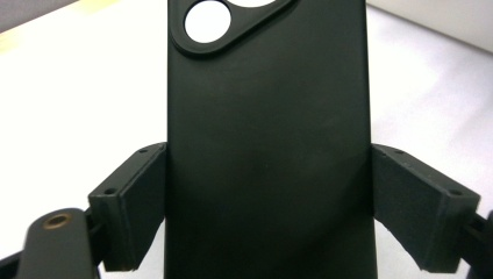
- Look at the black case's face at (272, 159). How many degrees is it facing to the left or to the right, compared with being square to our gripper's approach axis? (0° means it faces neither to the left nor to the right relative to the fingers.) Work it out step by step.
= Normal (right, down, forward): [-0.03, 0.00, -1.00]
Fingers: [0.00, -0.30, 0.95]
Result: To the left by 2 deg
